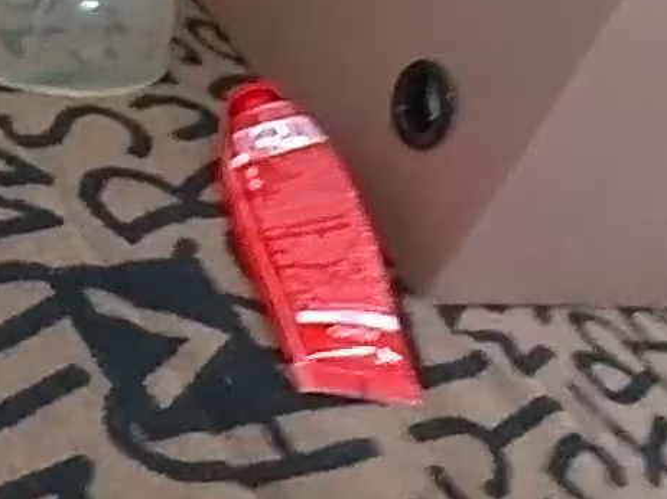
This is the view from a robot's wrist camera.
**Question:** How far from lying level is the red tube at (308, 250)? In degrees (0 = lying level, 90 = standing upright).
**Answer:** 6 degrees

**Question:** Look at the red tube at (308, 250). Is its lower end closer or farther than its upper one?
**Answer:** closer

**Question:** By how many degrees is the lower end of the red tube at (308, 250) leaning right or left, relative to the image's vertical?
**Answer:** 22 degrees right

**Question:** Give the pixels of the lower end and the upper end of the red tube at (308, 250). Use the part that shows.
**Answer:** (373, 420) and (240, 83)

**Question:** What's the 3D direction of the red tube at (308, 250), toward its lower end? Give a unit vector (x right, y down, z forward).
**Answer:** (0.29, 0.72, -0.62)

